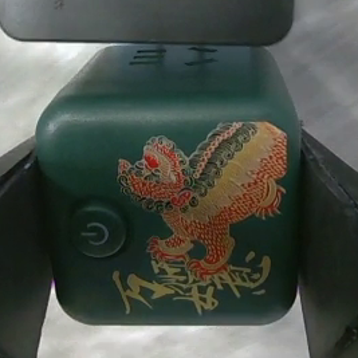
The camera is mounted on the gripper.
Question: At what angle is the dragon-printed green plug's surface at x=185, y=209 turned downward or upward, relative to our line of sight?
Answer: 29 deg downward

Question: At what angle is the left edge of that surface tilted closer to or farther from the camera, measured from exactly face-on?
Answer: 8 deg farther from the camera

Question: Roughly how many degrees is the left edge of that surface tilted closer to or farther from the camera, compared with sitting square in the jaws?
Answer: 5 deg farther from the camera

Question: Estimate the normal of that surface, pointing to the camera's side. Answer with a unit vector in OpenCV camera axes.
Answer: [-0.13, 0.43, -0.89]

